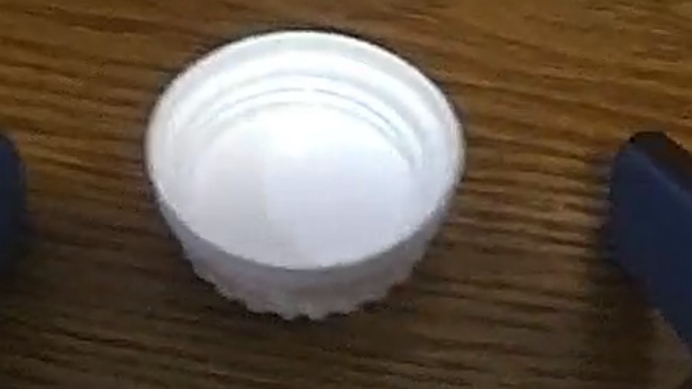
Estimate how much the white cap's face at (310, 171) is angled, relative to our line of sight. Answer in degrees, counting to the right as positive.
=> 3
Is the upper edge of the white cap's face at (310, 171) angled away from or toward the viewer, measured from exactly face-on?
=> away
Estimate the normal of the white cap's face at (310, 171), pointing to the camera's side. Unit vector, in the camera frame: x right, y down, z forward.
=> x=0.07, y=-0.53, z=-0.84
